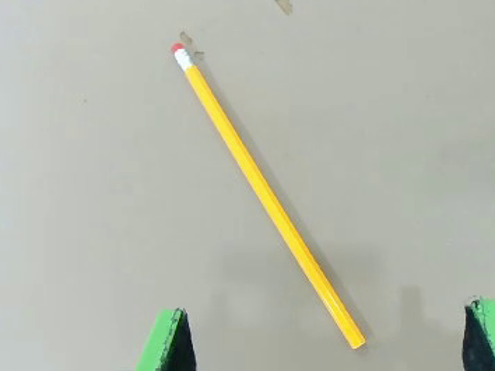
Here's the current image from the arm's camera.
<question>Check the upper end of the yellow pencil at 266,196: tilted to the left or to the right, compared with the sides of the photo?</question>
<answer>left</answer>
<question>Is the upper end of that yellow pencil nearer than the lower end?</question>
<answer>no</answer>
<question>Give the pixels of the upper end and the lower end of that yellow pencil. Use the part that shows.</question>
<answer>175,43 and 360,346</answer>
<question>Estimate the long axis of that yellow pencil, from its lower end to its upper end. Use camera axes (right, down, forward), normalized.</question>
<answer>(-0.50, -0.84, 0.22)</answer>
